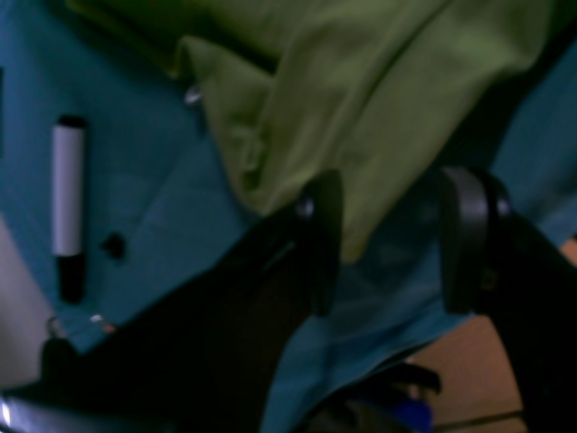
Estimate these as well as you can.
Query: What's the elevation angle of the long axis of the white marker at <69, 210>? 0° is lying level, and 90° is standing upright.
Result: 0 degrees
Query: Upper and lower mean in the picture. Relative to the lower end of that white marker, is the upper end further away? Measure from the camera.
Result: no
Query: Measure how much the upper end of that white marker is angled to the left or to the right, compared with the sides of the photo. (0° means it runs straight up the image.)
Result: 0 degrees
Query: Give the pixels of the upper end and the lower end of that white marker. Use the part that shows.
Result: <70, 115> and <69, 304>
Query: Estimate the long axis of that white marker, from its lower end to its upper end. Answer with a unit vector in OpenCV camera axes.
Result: (0.19, -0.92, -0.34)
